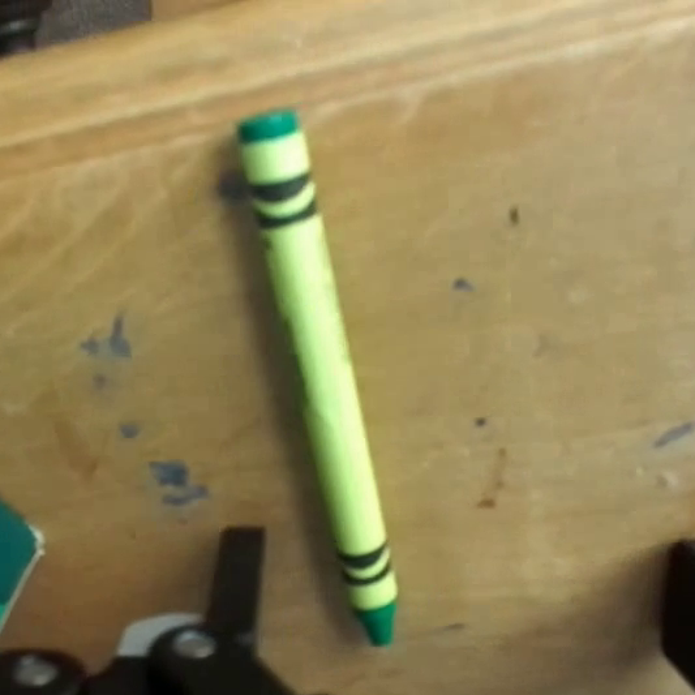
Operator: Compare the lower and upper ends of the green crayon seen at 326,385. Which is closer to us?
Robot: The upper end.
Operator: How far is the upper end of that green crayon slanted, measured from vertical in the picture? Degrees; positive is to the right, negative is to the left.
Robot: -13
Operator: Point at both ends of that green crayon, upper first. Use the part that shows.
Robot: 264,112 and 385,646
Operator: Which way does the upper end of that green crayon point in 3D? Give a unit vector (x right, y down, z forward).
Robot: x=-0.20, y=-0.92, z=-0.33
